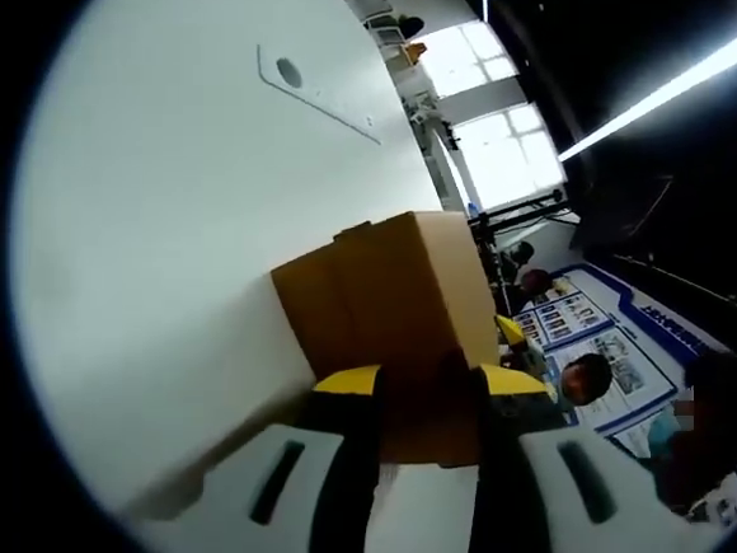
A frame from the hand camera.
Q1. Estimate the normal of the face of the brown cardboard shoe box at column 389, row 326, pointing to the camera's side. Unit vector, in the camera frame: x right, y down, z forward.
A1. [-0.41, 0.14, -0.90]

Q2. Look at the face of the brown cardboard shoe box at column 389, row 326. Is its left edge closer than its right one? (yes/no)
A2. No.

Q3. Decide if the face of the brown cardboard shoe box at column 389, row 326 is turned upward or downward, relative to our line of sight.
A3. Downward.

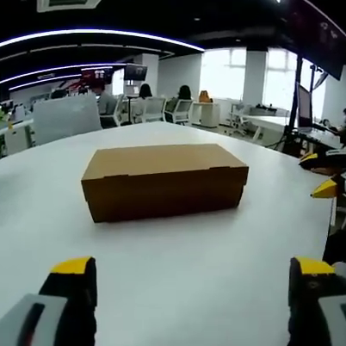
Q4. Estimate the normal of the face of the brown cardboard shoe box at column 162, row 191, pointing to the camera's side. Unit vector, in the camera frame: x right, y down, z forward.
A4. [0.20, 0.44, -0.87]

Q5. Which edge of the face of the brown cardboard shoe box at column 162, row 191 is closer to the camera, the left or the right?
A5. The left edge.

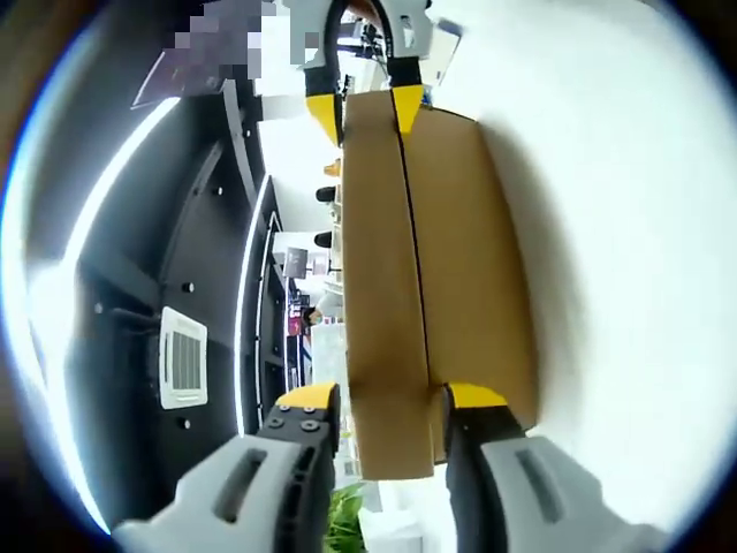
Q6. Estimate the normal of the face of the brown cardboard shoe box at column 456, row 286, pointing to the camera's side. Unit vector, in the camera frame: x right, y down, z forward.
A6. [0.20, -0.27, -0.94]

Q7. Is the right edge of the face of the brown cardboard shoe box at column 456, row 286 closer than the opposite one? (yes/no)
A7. No.

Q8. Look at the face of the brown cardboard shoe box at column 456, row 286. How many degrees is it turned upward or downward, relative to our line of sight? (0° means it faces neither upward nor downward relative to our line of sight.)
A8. 16 degrees upward.

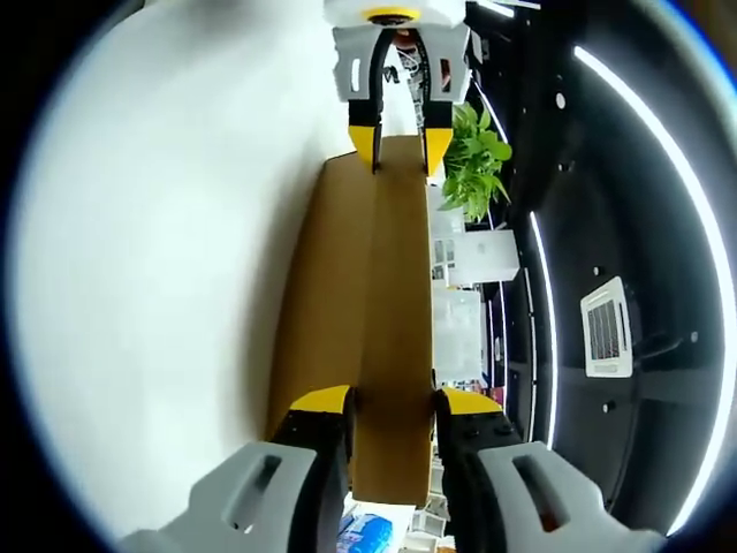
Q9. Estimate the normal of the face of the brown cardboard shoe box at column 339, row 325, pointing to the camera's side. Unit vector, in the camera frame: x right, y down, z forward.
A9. [-0.39, -0.46, -0.80]

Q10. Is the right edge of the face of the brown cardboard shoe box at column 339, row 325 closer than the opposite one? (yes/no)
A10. Yes.

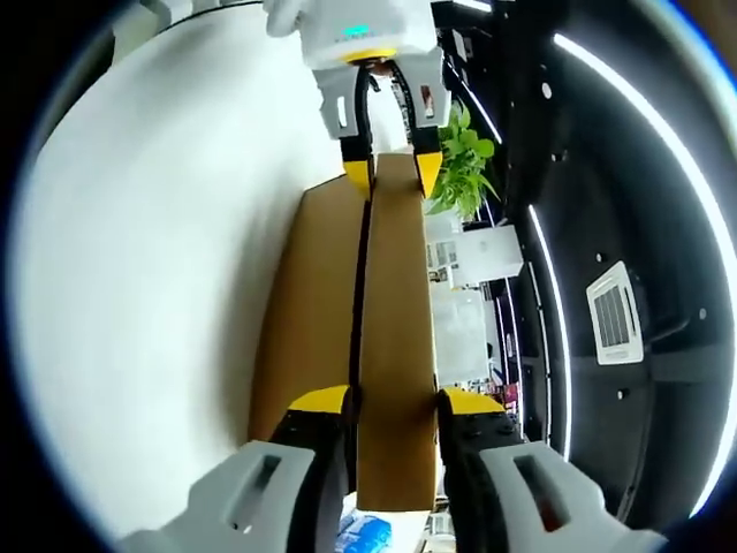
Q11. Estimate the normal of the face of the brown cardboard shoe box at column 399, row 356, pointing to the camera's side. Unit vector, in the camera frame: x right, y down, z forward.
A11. [-0.15, -0.53, -0.83]

